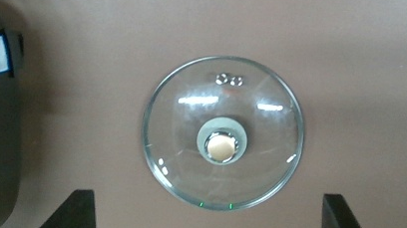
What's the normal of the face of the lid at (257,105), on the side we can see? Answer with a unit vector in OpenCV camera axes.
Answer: x=-0.07, y=0.27, z=-0.96
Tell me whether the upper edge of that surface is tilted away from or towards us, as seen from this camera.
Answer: Towards.
